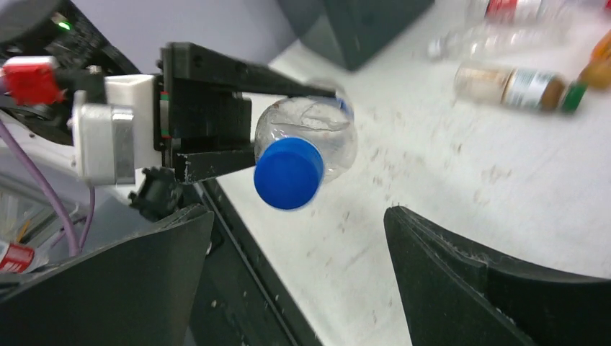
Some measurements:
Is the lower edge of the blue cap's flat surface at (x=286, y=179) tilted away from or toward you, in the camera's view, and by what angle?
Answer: away from me by 12 degrees
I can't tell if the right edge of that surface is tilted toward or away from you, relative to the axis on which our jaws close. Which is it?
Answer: toward me
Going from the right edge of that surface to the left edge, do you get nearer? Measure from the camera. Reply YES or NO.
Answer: NO
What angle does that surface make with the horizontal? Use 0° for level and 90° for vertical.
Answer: 42 degrees
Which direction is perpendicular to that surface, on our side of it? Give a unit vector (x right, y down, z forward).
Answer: (-0.16, 0.18, -0.97)
